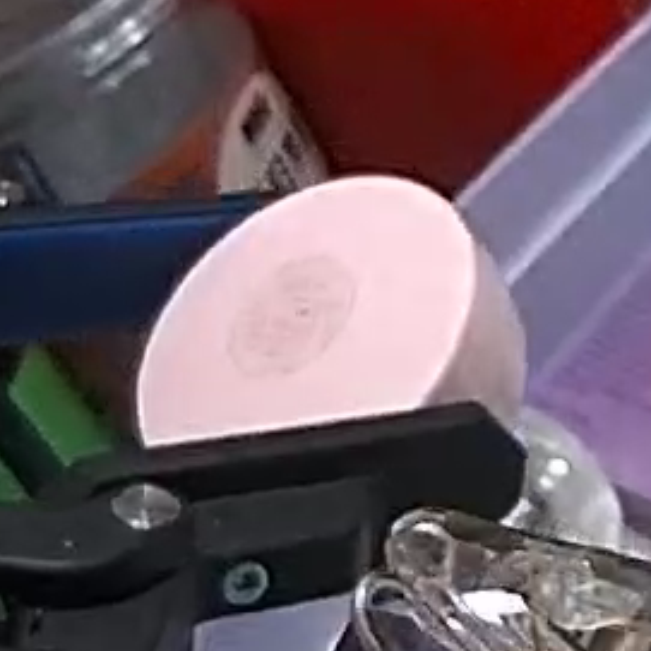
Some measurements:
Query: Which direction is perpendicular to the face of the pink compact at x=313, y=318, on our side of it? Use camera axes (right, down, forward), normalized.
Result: (-0.50, -0.55, -0.67)
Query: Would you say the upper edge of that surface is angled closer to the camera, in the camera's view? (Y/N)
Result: N
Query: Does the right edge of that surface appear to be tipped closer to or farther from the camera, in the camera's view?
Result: closer to the camera
